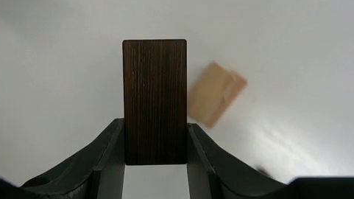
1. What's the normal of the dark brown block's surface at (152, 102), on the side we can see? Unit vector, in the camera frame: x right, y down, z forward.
[0.07, 0.17, -0.98]
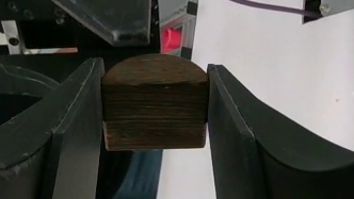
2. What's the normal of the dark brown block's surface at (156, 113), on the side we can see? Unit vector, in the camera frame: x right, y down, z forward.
[0.04, 0.59, -0.81]
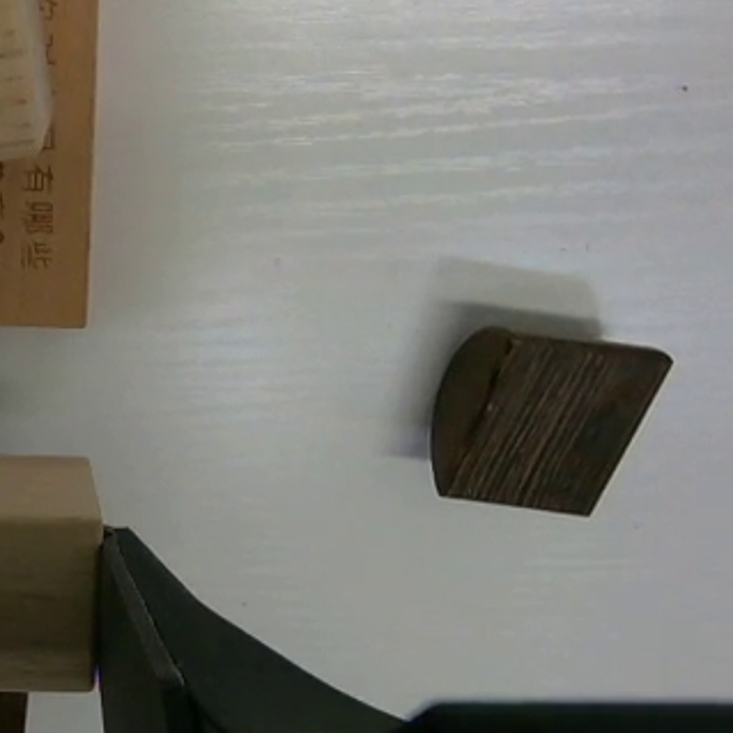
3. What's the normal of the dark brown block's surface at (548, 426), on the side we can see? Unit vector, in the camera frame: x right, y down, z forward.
[0.23, 0.45, -0.86]
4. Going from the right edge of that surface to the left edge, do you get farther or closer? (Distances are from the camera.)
closer
